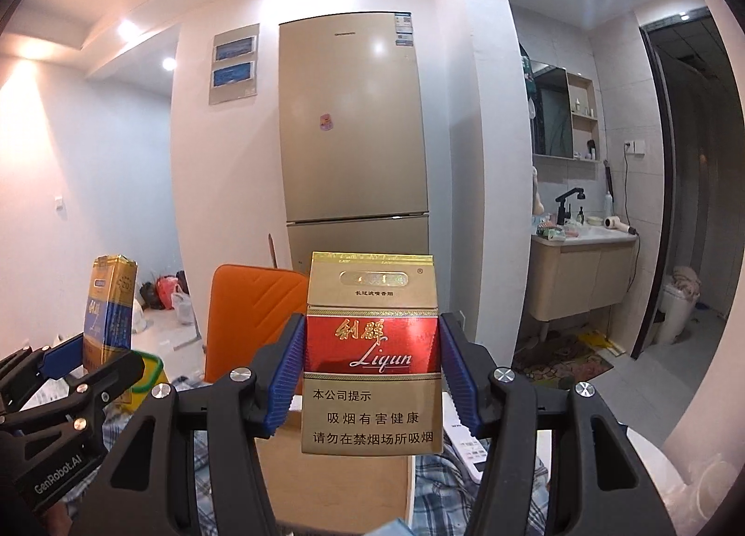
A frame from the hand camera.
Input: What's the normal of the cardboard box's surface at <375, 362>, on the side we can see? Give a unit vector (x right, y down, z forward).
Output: [0.03, -0.39, -0.92]
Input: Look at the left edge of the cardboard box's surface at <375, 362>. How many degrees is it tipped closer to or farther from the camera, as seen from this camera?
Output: 2° closer to the camera
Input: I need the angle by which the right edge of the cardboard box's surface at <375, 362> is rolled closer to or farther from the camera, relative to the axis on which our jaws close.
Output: 1° farther from the camera
